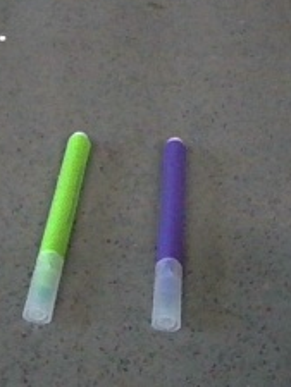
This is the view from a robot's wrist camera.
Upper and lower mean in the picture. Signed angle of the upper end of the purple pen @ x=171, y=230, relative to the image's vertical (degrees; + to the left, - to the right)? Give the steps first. Ends: upper x=175, y=138; lower x=165, y=330
Result: -3
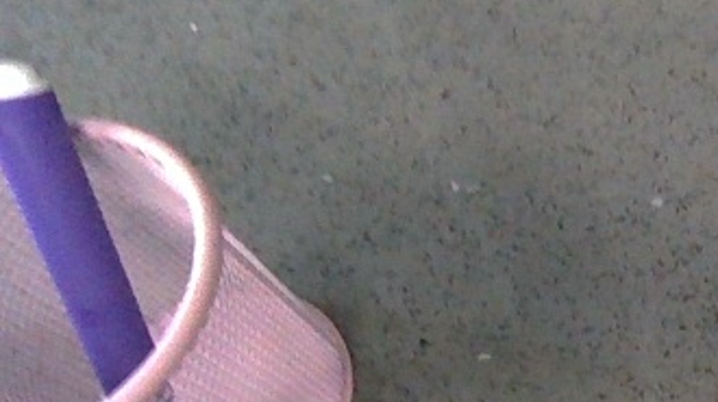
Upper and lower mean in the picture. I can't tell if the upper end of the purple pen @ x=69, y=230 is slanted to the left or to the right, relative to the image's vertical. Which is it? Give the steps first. Ends: upper x=2, y=61; lower x=131, y=385
Result: left
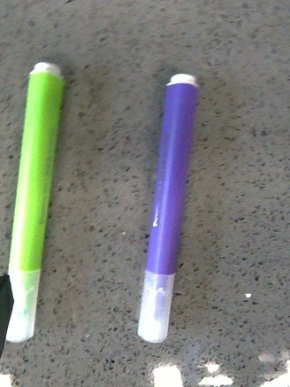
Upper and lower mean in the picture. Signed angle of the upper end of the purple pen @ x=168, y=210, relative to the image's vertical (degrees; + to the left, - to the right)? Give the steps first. Ends: upper x=186, y=74; lower x=149, y=341
Result: -8
